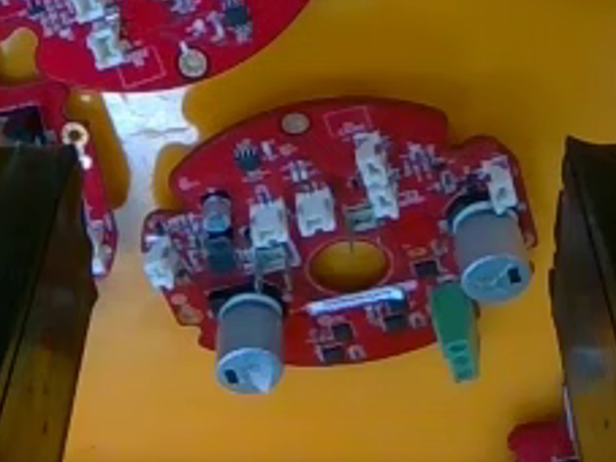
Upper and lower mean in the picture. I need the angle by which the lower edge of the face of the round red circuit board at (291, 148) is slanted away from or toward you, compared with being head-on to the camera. Away from me by 48 degrees.
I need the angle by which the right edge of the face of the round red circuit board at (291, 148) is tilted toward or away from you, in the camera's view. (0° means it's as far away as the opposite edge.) Away from me by 3 degrees.
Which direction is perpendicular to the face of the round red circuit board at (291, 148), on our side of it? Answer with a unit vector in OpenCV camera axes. [0.05, 0.78, -0.62]
